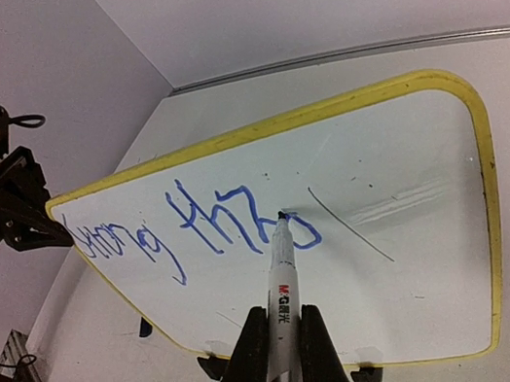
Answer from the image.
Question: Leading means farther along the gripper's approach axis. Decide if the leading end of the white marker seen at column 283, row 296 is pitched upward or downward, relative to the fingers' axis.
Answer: Downward

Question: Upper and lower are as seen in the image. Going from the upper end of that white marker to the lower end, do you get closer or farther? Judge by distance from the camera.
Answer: Closer

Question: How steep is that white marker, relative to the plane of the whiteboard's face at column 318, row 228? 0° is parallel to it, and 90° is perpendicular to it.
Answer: 68 deg

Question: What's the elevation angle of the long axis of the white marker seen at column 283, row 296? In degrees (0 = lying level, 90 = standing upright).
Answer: 24 deg

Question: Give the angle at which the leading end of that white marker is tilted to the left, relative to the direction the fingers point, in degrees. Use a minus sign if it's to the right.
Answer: 1

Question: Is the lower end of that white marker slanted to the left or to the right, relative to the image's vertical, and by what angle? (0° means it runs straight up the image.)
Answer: To the right by 1 deg

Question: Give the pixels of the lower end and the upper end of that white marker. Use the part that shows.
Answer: column 284, row 381 and column 282, row 212

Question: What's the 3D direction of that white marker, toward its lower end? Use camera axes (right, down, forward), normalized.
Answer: (-0.07, 0.42, -0.91)

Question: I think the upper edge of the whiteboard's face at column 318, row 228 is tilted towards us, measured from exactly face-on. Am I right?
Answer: Yep

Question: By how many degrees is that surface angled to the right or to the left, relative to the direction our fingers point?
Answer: To the left by 15 deg

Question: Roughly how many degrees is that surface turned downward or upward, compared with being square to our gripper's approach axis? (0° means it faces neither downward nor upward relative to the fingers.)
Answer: Downward by 7 deg

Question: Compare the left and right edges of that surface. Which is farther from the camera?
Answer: The left edge

